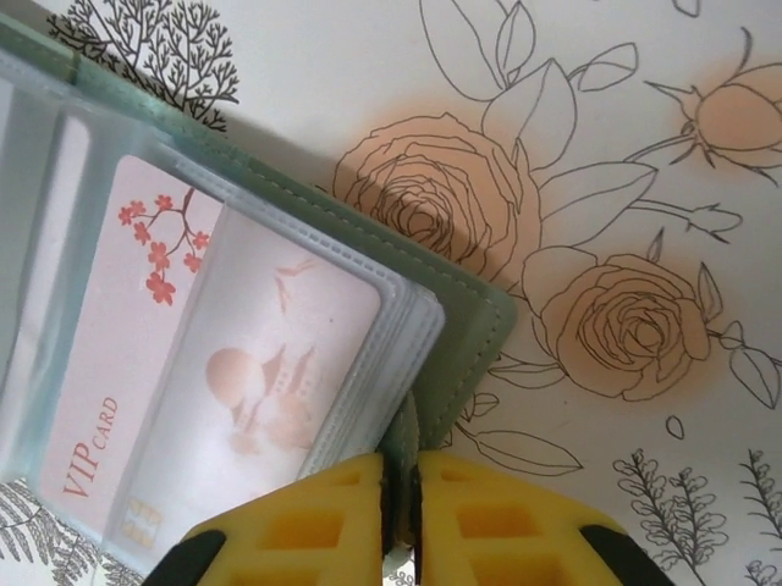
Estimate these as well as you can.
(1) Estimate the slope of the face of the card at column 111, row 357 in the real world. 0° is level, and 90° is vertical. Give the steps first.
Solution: Normal (right, down, forward): x=-0.27, y=0.21, z=-0.94
Up: x=-0.23, y=0.19, z=-0.95
Result: 2°
